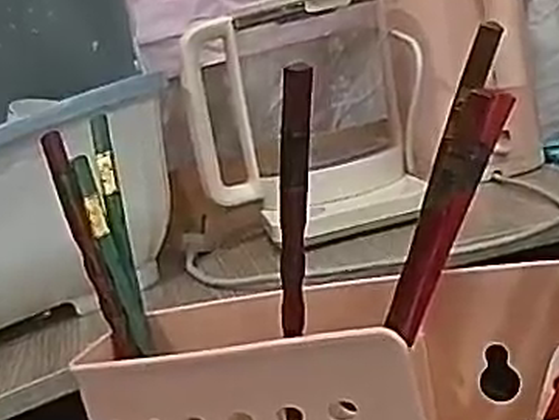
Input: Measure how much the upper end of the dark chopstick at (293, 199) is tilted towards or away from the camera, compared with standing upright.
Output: 13 deg towards the camera.
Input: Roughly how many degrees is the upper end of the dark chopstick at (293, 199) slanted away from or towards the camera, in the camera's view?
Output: 22 deg towards the camera.
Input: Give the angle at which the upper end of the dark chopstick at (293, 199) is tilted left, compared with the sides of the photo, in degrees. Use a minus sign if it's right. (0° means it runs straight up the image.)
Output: -1
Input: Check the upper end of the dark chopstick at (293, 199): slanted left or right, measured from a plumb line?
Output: Right.
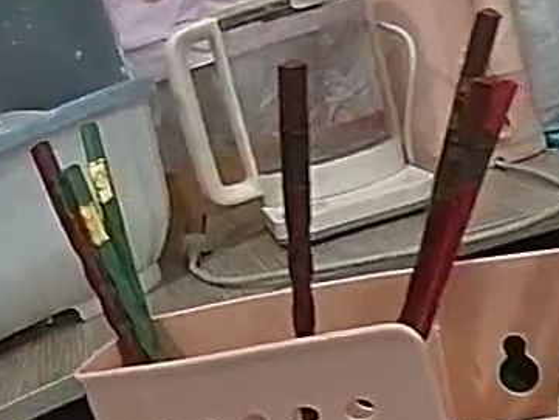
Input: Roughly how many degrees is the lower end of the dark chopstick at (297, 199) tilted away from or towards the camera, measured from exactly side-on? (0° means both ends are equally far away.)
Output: 21 deg away from the camera.
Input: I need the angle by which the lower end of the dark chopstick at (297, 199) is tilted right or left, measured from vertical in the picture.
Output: 3 deg right.
